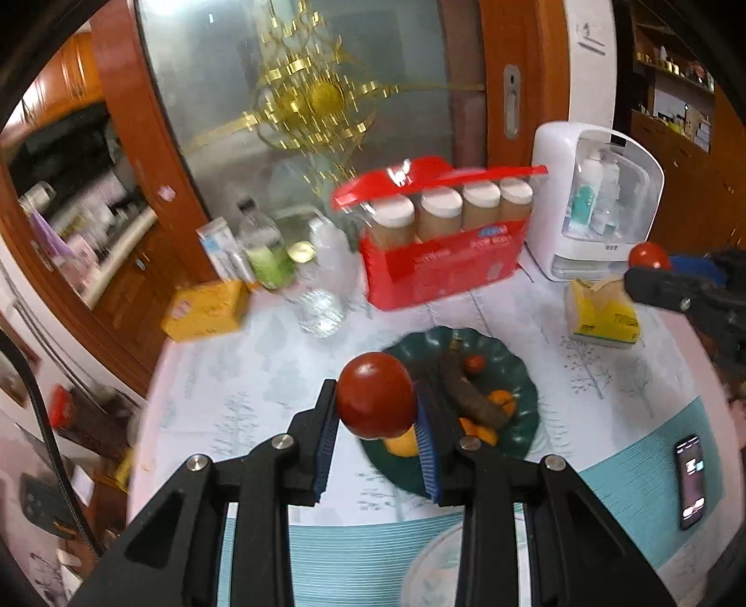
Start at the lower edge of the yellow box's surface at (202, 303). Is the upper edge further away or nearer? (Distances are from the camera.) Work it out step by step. Normal (right, down, forward): [-0.13, -0.67, -0.73]
Result: Further away
